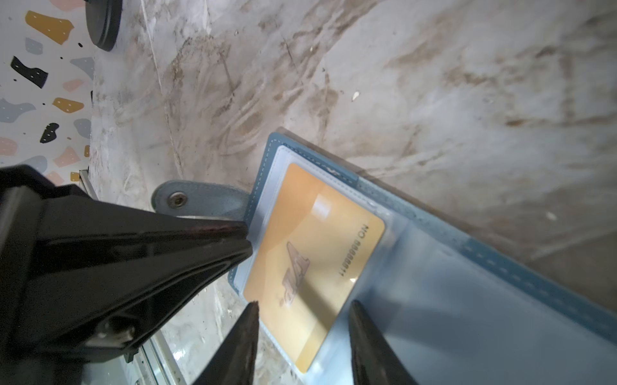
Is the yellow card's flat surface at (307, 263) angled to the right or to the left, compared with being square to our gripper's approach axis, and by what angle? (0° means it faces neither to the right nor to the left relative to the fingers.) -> 40° to the left
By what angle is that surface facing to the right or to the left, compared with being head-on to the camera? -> 37° to the left
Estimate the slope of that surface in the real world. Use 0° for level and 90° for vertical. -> 1°
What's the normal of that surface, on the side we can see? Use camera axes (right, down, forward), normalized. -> (-0.58, 0.03, -0.81)
